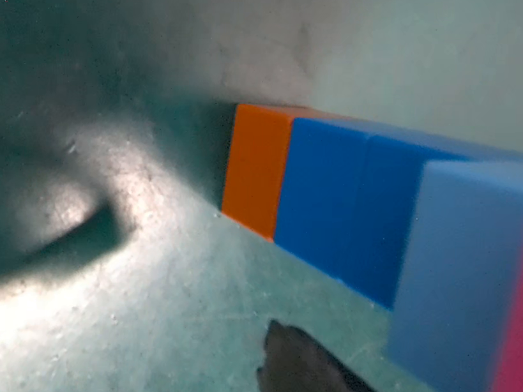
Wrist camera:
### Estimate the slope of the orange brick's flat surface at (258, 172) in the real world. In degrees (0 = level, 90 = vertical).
87°

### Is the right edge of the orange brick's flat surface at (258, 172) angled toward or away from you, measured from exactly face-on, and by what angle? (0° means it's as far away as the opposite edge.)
toward by 42°

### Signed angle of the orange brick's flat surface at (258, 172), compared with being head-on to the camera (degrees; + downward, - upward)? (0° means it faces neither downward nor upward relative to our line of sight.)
5

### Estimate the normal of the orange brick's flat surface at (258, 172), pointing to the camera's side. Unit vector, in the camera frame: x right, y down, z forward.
[-0.67, 0.09, -0.74]

